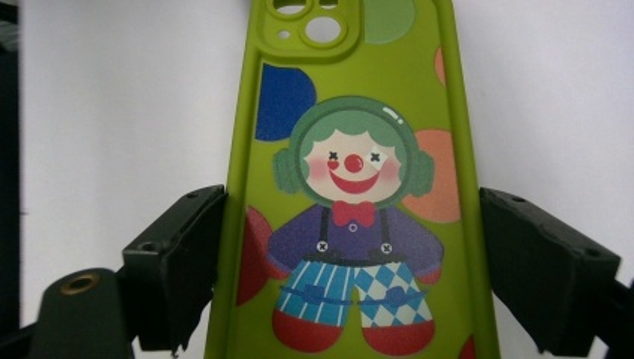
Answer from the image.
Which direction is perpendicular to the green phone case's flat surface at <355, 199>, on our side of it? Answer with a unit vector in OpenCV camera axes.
x=-0.03, y=-0.26, z=-0.96
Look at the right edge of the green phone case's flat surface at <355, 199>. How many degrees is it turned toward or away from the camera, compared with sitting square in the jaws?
toward the camera by 2 degrees
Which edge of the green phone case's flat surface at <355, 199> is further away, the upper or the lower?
the upper edge
